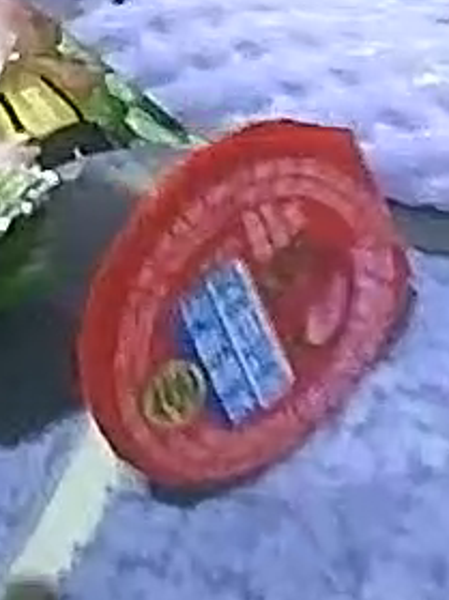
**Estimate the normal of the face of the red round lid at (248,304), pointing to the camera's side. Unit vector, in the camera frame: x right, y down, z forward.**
[0.58, 0.32, -0.75]

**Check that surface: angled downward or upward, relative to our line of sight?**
Down.

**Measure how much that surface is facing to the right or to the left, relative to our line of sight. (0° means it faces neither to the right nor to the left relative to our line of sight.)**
39° right.

